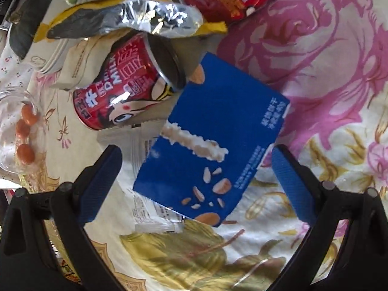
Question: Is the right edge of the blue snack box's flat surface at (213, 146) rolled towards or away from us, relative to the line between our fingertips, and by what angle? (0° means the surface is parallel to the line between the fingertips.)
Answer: Towards by 1 degree.

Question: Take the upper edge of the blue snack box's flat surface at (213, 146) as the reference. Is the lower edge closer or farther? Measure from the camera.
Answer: Farther.

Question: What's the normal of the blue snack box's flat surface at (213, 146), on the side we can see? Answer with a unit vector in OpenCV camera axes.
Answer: [-0.01, 0.22, -0.98]

